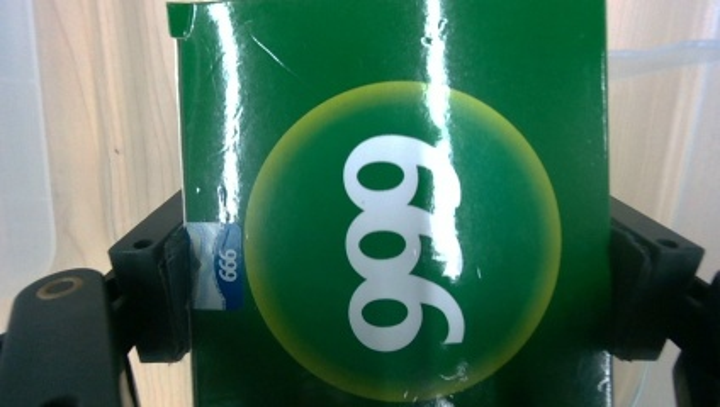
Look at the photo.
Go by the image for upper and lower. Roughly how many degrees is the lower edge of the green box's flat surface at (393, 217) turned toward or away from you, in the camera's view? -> Away by 5 degrees
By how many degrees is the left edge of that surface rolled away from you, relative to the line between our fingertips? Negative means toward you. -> 1
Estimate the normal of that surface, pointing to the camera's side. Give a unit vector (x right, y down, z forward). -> x=-0.02, y=0.06, z=-1.00
